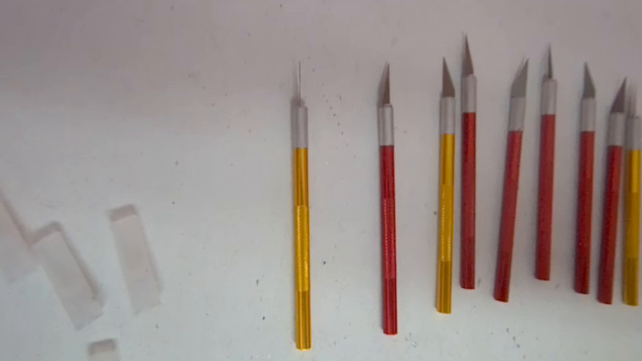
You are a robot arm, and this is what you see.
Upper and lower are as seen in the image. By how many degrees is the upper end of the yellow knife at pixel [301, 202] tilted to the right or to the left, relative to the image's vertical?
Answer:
1° left.
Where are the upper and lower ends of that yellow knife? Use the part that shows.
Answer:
[298, 63] and [304, 350]
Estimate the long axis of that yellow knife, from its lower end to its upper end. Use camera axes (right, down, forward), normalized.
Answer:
x=-0.02, y=-1.00, z=0.02
